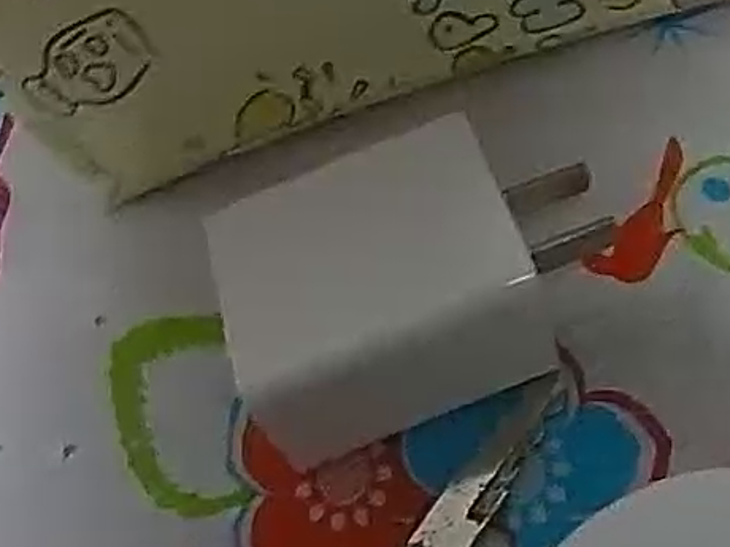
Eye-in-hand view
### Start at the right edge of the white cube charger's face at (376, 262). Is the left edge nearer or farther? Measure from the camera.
Farther.

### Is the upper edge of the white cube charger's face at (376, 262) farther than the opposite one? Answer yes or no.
Yes.

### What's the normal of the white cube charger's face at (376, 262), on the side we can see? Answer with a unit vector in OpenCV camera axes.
[-0.28, -0.54, -0.80]

